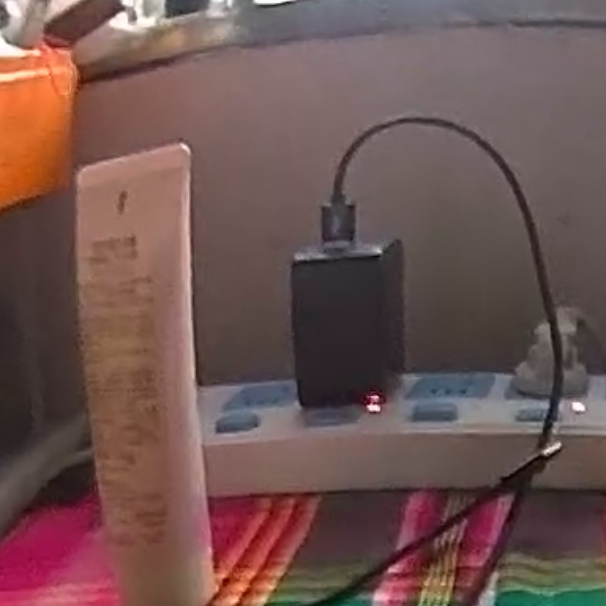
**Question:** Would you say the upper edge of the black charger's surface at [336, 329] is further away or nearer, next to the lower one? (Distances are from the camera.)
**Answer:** Nearer

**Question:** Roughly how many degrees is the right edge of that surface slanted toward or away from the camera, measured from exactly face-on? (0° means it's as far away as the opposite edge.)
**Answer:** Toward by 7 degrees

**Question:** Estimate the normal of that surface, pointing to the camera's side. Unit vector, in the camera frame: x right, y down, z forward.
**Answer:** x=-0.14, y=0.21, z=-0.97

